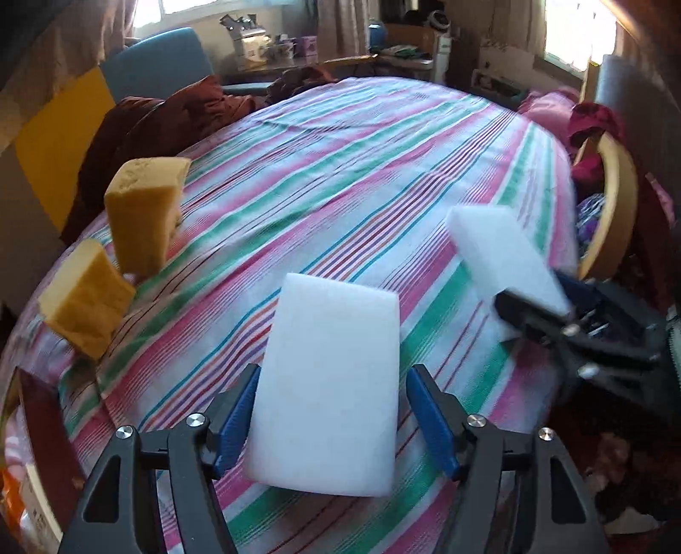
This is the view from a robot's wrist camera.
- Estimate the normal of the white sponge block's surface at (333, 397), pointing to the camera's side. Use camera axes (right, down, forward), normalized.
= [0.15, -0.60, -0.78]
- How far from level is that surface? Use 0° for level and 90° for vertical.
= 11°.
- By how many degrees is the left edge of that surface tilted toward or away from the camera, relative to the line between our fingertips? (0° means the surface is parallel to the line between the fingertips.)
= Toward by 7°.
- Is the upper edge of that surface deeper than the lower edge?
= Yes.
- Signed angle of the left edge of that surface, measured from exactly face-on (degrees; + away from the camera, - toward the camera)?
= -8
